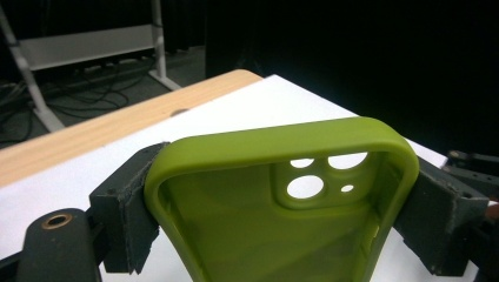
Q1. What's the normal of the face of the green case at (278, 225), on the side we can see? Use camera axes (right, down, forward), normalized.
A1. [0.05, 0.50, -0.86]

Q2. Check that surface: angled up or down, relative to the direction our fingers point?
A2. down

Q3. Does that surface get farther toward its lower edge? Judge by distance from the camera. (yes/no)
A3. yes

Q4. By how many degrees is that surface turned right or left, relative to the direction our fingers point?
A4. right by 3°

